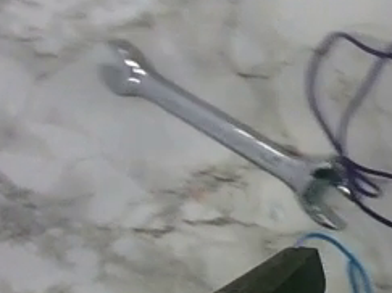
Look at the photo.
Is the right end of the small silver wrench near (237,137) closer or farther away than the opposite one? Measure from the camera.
Closer.
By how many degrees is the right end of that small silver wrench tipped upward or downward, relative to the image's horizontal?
30° down.
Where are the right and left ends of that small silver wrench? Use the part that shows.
(357,206) and (99,57)
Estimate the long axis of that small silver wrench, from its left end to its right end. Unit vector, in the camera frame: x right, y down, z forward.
[0.65, 0.42, -0.64]
